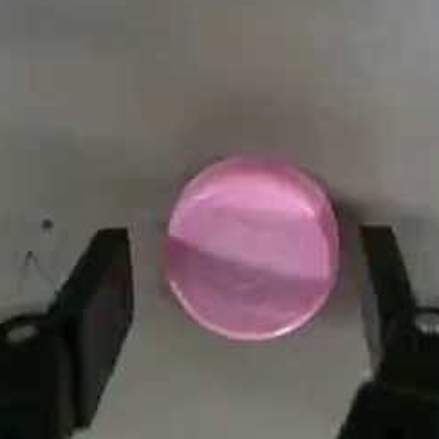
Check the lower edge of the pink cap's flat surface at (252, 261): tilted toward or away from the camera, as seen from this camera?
away
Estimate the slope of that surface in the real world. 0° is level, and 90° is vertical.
3°
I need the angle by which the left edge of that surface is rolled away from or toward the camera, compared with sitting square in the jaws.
away by 5°
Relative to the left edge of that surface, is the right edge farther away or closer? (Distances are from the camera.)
closer
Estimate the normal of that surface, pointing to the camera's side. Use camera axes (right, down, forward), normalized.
x=-0.18, y=0.33, z=-0.93
